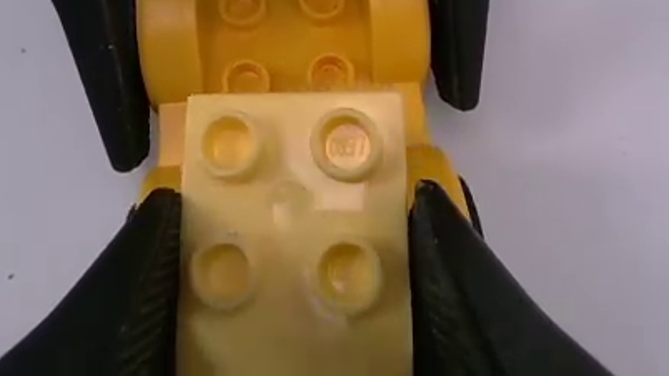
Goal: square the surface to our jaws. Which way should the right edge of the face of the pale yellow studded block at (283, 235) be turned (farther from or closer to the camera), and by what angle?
turn it farther from the camera by 3°
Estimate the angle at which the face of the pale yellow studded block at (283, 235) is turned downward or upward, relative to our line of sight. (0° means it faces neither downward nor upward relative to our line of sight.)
up by 4°
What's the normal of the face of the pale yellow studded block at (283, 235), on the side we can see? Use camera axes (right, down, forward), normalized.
x=0.00, y=-0.14, z=-0.99
